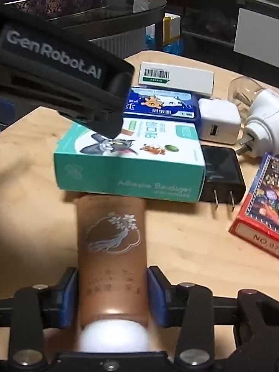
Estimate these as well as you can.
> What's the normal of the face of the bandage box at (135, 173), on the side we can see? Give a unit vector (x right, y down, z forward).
x=-0.09, y=0.50, z=-0.86
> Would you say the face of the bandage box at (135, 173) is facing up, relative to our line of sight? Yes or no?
no
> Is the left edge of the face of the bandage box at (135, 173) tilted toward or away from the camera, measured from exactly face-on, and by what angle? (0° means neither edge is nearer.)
7° away from the camera
